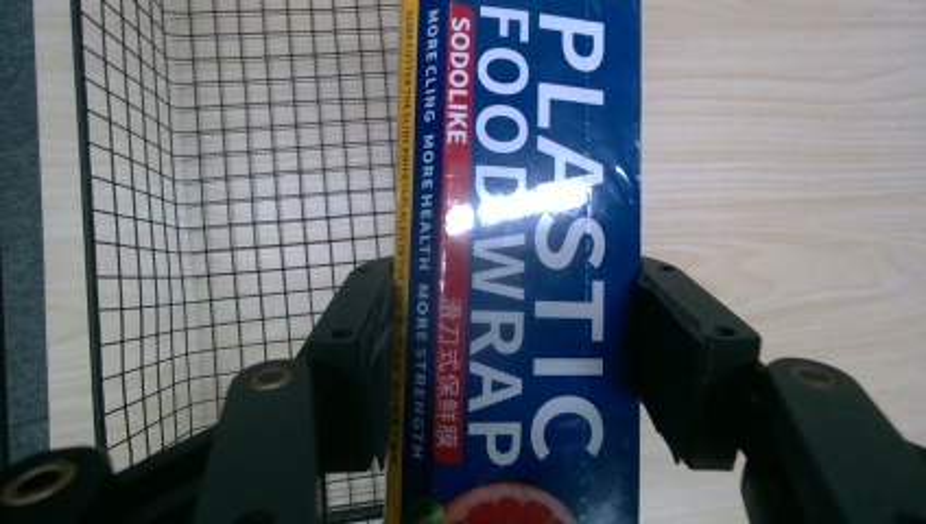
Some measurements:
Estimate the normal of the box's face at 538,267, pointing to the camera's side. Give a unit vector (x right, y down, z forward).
x=0.17, y=-0.11, z=-0.98

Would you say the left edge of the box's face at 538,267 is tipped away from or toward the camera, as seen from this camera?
toward

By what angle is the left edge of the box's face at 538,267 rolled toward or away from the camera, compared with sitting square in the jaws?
toward by 10 degrees

